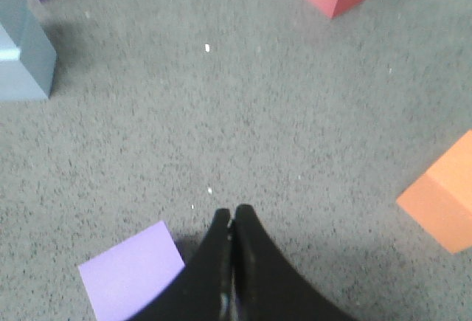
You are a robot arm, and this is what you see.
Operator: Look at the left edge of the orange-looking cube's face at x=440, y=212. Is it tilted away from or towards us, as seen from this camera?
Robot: away
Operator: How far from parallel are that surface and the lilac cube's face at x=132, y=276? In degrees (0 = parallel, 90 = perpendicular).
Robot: 89°
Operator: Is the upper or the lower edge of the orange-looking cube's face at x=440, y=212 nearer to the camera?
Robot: upper
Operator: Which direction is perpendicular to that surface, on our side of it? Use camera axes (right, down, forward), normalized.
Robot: [-0.78, 0.56, -0.28]
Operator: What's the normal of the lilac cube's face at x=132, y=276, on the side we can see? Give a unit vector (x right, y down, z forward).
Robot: [0.03, -0.43, -0.90]
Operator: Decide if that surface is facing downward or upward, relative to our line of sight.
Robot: up
